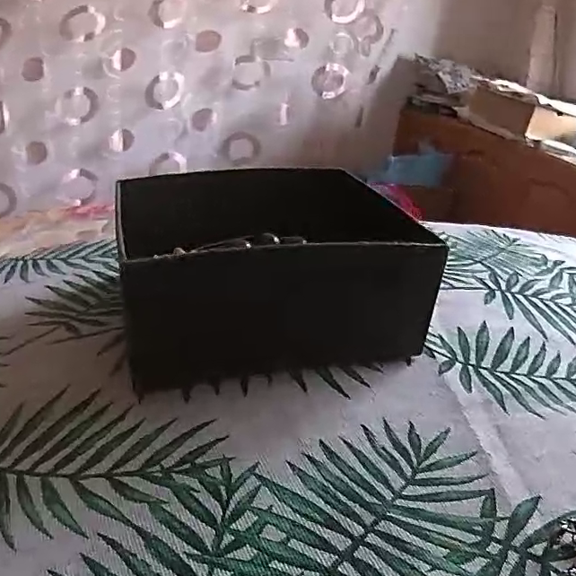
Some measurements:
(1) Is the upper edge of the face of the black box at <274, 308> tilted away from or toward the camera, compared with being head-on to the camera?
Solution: Toward the camera
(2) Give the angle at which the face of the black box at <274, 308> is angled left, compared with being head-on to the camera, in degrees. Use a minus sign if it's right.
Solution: -18
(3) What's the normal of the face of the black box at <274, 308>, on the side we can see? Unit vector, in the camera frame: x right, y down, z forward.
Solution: x=0.28, y=0.44, z=-0.85
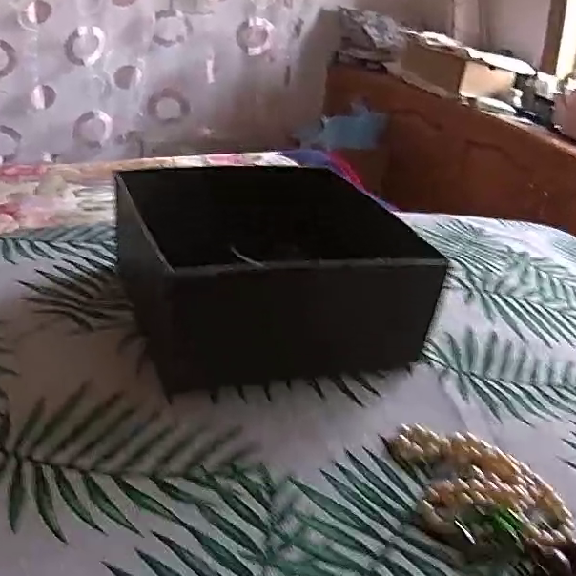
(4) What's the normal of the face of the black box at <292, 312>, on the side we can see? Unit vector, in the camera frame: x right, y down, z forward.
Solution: x=0.38, y=0.49, z=-0.78
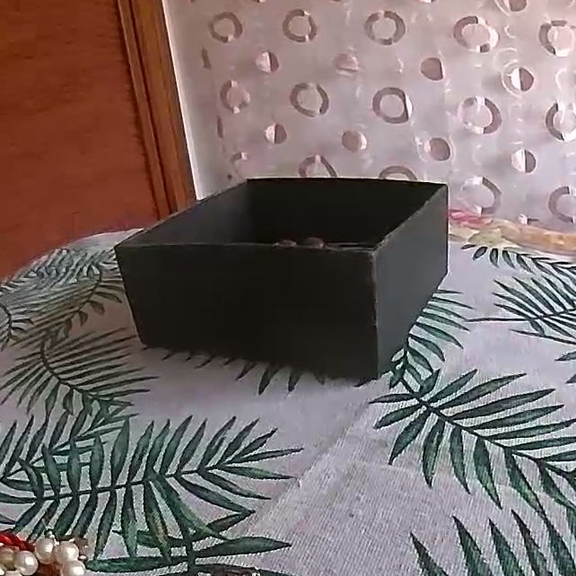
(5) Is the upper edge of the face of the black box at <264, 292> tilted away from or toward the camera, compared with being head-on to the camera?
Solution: Toward the camera
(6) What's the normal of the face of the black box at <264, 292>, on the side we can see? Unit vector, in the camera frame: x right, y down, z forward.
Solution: x=-0.45, y=0.40, z=-0.80
